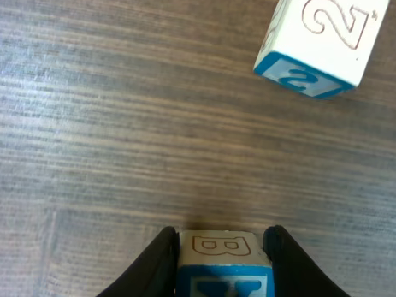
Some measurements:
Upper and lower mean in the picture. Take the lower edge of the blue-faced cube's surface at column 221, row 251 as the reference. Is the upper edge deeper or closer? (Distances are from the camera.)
deeper

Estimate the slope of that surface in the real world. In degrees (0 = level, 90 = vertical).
90 degrees

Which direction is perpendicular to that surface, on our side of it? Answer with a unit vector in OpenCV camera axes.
x=0.07, y=-1.00, z=-0.02

